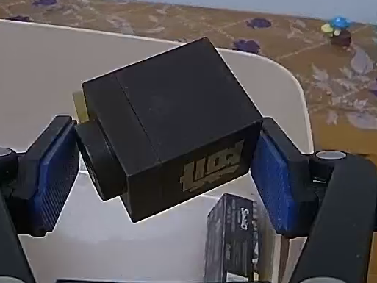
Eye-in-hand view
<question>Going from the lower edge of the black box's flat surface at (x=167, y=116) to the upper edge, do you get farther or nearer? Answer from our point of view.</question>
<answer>farther</answer>
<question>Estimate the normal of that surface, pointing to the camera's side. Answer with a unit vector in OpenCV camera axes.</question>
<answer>x=0.05, y=-0.48, z=-0.87</answer>
